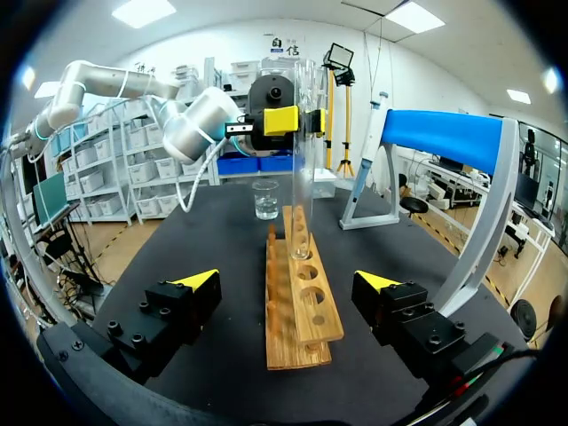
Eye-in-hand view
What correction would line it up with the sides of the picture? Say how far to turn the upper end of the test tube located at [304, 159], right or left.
Turn it left by 2 deg

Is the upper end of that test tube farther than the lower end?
No

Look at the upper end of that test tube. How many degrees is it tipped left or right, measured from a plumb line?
Right by 2 deg

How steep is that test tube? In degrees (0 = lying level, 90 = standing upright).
86 deg

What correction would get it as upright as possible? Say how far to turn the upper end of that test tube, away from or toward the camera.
Turn it toward the camera by 3 deg

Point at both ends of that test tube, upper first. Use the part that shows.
[306, 59] and [298, 259]

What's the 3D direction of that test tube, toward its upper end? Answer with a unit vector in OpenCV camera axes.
(0.01, -0.92, -0.40)

